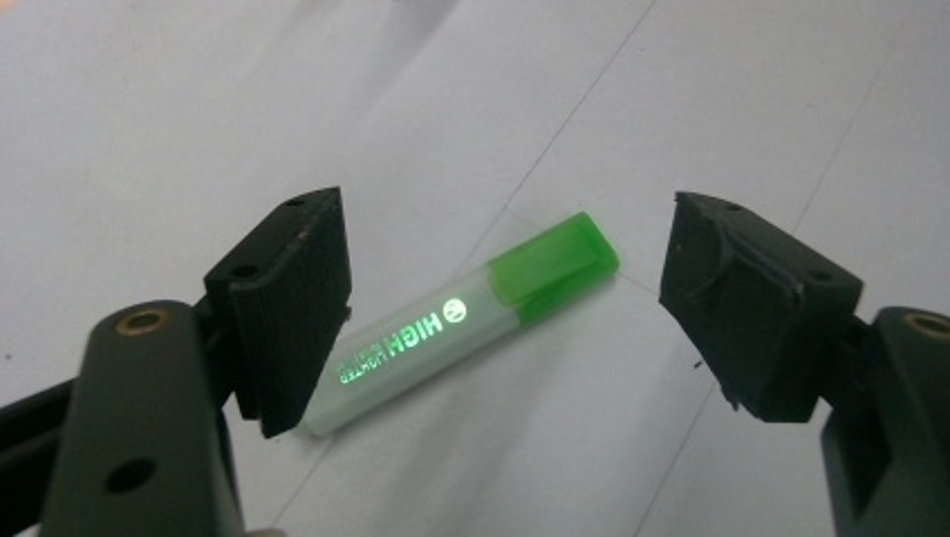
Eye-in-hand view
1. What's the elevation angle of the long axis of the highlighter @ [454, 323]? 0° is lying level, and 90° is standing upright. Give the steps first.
Ends: left [292, 416]; right [605, 236]
Axis, right to left (right, down, forward): x=-0.87, y=0.49, z=-0.09
Up: x=-0.11, y=-0.37, z=-0.92
Result: 0 degrees
